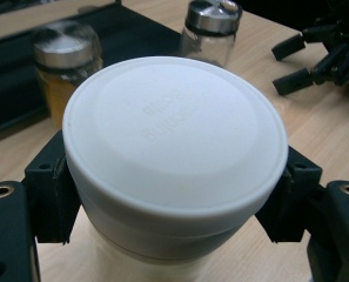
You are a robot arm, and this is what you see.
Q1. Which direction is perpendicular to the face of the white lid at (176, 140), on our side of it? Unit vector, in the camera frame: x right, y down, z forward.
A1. [0.15, -0.62, -0.77]

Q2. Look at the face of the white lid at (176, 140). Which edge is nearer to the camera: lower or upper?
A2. Lower

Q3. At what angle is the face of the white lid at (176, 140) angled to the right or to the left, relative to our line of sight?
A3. 11 deg right

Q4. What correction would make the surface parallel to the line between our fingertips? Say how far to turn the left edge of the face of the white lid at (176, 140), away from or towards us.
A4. Turn it 3 deg away from us

